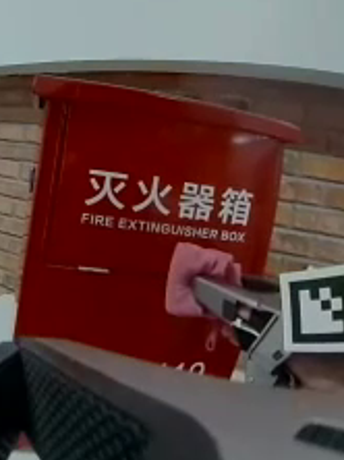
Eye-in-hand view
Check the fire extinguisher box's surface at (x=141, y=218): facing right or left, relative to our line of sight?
right

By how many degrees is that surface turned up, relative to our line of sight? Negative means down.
-11

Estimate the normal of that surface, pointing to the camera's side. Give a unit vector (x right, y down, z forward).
[0.41, 0.21, -0.89]

